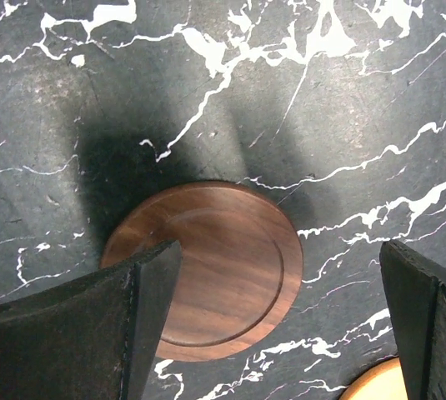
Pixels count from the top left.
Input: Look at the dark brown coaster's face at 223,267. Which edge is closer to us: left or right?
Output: The left edge
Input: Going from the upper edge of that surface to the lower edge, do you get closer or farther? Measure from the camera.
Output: Farther
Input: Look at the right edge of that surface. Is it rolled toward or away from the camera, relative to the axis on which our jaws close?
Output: Away from the camera
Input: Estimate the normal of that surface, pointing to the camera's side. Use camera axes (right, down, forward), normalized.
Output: (0.14, 0.32, -0.94)
